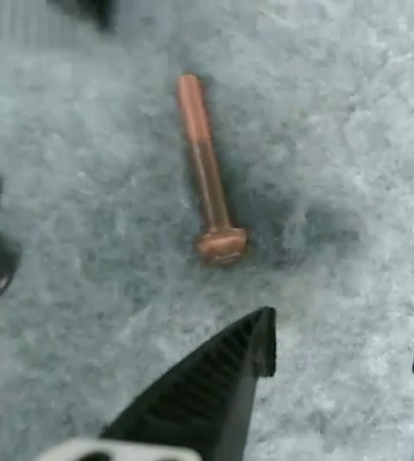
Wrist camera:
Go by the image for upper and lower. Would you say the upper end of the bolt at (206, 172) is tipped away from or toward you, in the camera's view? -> Away from me
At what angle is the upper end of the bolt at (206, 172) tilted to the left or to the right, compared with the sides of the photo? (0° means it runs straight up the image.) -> To the left by 13°
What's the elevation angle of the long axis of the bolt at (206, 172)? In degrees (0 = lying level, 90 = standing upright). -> 2°
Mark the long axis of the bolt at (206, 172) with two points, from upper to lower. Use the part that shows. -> (183, 74) and (227, 263)
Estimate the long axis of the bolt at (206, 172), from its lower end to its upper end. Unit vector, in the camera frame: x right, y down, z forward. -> [-0.21, -0.96, 0.16]
